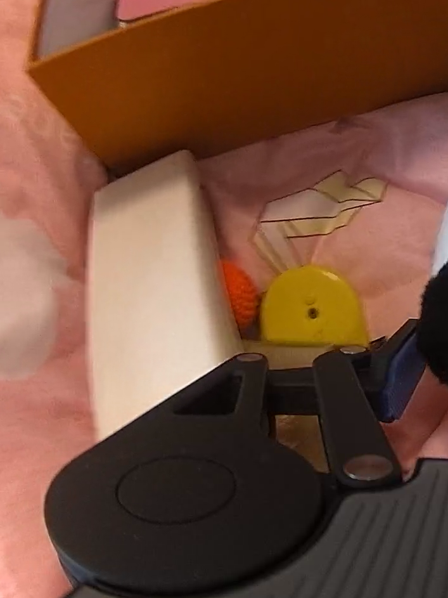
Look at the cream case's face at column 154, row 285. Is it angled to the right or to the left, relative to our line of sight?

to the left

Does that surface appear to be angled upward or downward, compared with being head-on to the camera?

upward

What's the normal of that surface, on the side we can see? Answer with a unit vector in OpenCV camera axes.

[-0.40, -0.53, -0.74]

